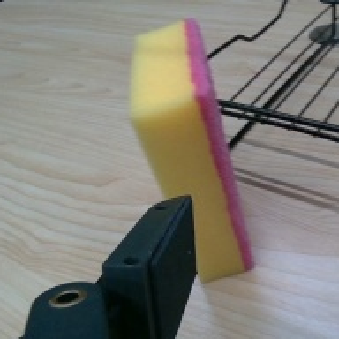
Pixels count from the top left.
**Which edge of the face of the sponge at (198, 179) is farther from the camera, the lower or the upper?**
the lower edge

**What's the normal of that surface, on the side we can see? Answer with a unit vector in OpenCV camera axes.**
x=0.03, y=0.64, z=-0.77

